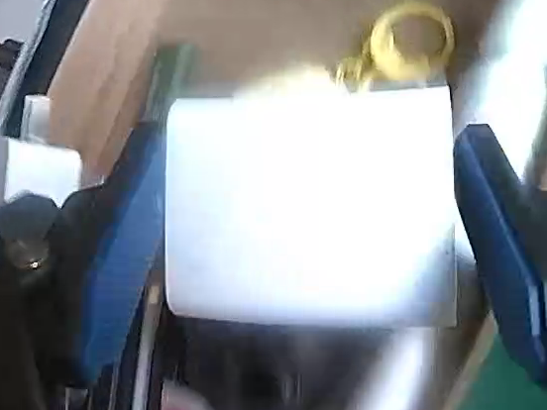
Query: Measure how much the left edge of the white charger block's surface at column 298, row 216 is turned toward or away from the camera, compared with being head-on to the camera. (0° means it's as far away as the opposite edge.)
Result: 11° away from the camera
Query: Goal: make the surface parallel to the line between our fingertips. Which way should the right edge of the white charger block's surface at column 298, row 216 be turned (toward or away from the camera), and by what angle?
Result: turn it 10° away from the camera
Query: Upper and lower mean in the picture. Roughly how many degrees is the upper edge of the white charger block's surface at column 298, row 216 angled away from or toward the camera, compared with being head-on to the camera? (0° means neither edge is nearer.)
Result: 0°
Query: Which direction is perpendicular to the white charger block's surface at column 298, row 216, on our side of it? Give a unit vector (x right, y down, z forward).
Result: (-0.24, -0.01, -0.97)
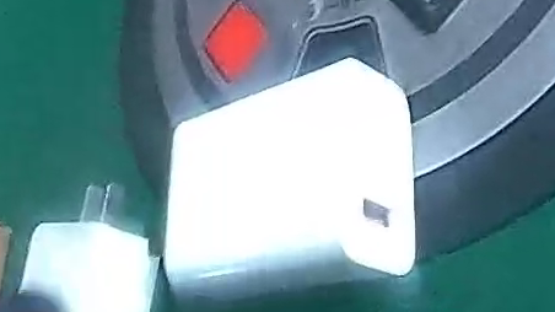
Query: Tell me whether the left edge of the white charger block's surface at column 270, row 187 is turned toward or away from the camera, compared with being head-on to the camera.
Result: away from the camera
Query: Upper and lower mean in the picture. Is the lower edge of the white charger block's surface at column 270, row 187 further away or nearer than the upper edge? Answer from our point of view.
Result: nearer
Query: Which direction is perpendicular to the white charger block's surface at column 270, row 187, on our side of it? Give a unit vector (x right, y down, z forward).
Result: (-0.64, -0.30, -0.70)
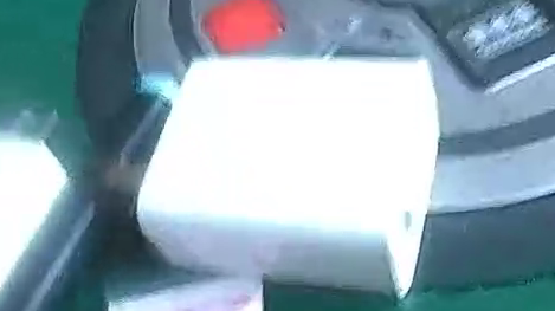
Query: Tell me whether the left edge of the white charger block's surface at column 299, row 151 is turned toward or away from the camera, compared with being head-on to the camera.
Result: away from the camera
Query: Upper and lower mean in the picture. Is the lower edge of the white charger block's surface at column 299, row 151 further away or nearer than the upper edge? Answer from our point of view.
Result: nearer
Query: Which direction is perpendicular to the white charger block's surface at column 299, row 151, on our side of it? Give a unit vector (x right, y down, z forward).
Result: (-0.24, -0.55, -0.80)
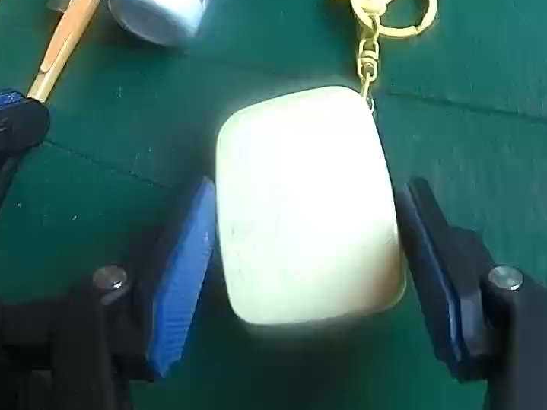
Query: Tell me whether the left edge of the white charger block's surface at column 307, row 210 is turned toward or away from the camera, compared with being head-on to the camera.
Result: away from the camera
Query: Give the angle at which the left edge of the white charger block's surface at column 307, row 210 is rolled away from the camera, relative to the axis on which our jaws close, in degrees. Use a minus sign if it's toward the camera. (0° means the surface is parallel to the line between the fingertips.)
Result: 12
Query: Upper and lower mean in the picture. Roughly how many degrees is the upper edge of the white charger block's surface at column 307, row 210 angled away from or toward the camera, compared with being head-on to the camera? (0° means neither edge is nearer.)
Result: 15° away from the camera
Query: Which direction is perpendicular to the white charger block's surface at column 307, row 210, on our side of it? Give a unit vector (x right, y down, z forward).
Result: (-0.27, -0.27, -0.92)
